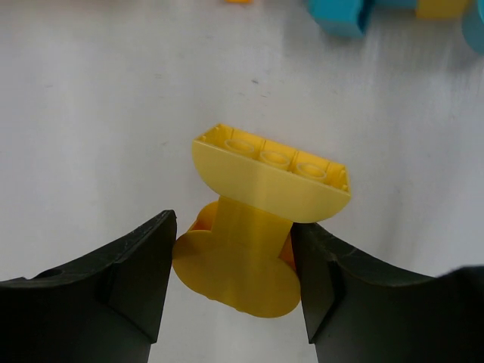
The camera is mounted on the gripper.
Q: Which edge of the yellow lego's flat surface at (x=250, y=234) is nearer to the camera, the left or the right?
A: right
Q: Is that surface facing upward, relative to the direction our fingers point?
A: yes
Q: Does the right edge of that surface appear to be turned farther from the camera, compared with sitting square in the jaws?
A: no
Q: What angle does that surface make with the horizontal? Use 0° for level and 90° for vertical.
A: 8°
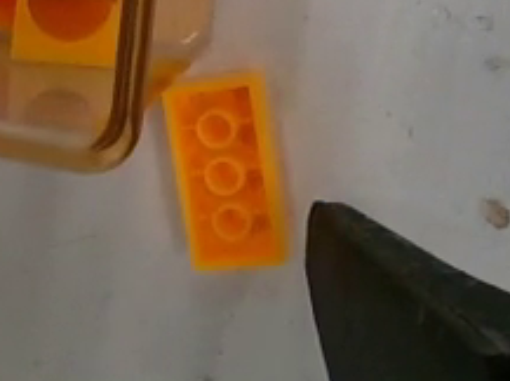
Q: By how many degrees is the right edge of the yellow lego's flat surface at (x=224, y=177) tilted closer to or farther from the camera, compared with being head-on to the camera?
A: closer by 7°
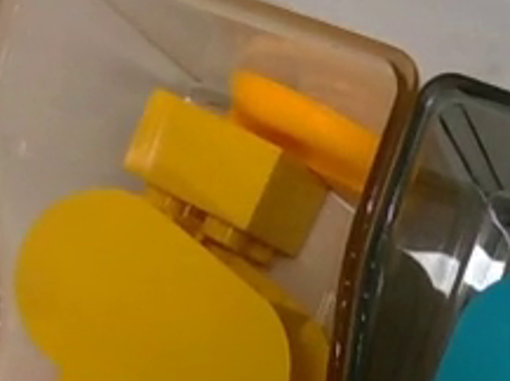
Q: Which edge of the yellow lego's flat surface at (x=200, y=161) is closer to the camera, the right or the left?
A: right
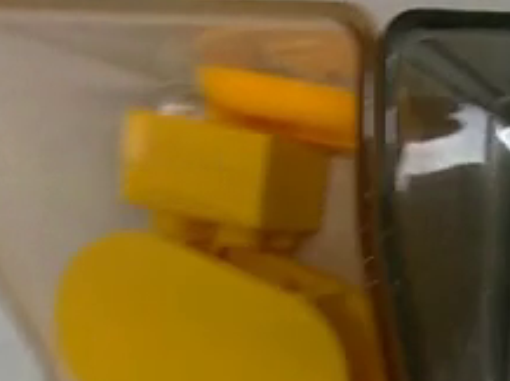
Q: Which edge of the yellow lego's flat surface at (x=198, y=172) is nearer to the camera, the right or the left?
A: right
